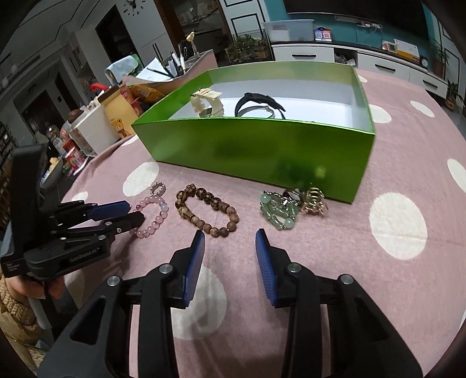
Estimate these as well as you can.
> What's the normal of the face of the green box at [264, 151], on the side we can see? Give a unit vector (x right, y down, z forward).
[-0.46, 0.75, -0.47]
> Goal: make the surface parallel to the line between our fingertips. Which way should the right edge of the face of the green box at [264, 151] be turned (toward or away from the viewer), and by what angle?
Turn it 28° away from the viewer.
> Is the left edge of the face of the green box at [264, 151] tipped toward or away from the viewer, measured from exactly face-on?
Away from the viewer.
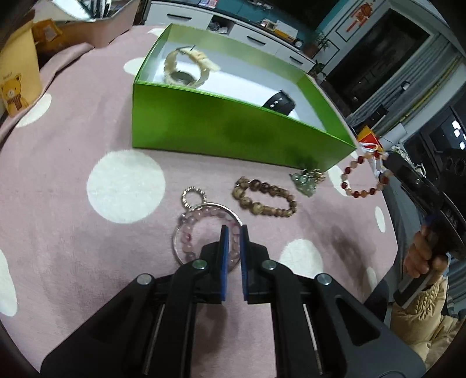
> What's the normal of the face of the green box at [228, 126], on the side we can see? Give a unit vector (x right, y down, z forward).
[0.15, 0.90, -0.41]
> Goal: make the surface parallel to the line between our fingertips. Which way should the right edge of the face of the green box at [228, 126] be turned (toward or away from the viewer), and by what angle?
Turn it 8° toward the viewer.
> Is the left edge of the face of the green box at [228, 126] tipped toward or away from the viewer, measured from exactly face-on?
Toward the viewer.
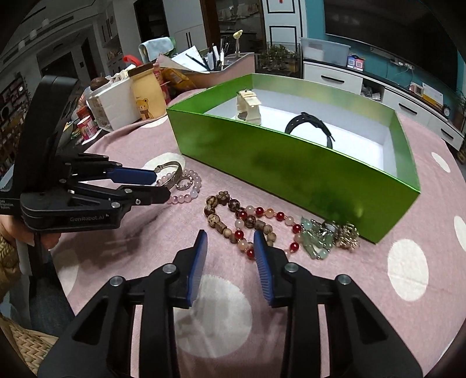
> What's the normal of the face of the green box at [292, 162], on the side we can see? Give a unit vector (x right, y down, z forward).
[-0.61, 0.63, -0.49]
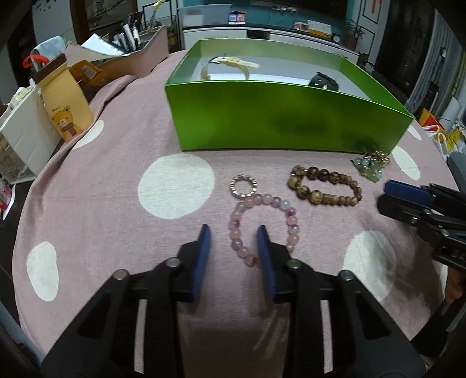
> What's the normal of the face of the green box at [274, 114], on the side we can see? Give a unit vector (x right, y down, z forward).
[0.03, 0.85, -0.53]
